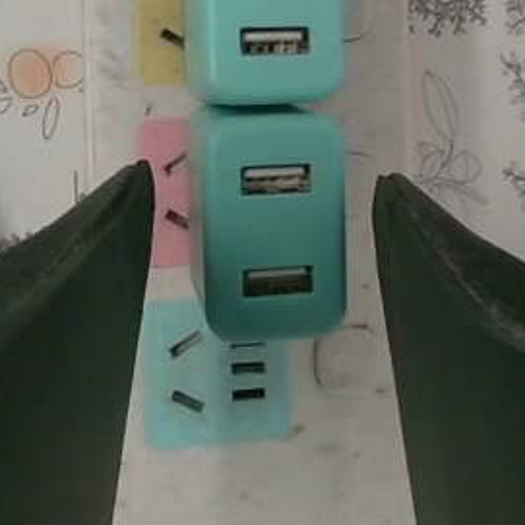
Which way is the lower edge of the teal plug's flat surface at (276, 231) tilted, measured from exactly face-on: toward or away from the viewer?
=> away
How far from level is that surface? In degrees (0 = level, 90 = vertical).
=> 1°
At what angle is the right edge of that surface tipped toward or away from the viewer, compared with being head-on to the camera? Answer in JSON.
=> {"direction": "away", "degrees": 9}
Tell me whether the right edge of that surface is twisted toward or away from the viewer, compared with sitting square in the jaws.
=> away
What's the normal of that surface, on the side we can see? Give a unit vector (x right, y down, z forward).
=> (0.13, 0.22, -0.97)
